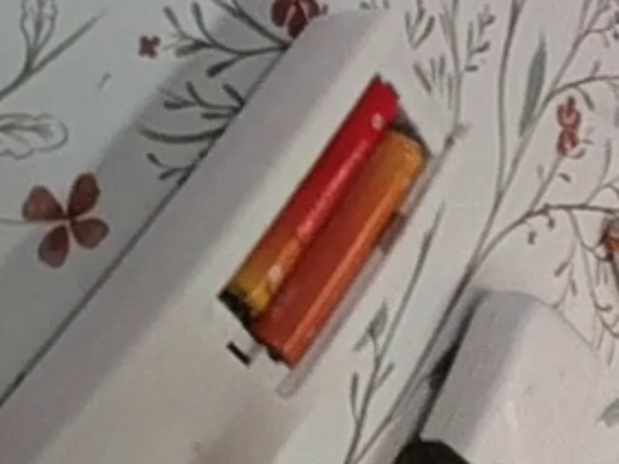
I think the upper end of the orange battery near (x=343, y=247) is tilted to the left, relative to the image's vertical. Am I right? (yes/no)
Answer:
no
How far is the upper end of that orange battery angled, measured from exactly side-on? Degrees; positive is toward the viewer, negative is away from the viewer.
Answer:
-25
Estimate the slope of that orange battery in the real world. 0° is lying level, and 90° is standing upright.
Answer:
2 degrees
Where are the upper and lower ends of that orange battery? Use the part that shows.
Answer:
(x=414, y=140) and (x=268, y=352)
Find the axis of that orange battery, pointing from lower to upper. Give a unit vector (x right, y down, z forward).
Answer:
[0.54, -0.74, 0.40]
